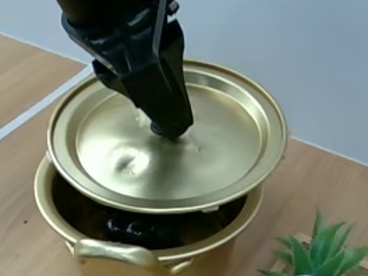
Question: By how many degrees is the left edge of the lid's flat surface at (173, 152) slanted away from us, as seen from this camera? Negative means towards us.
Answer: 2

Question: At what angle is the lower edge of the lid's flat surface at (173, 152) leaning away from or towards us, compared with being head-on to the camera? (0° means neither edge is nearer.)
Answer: 49 degrees towards

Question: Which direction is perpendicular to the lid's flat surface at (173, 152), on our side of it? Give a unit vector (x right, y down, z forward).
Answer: x=0.00, y=-0.77, z=-0.64

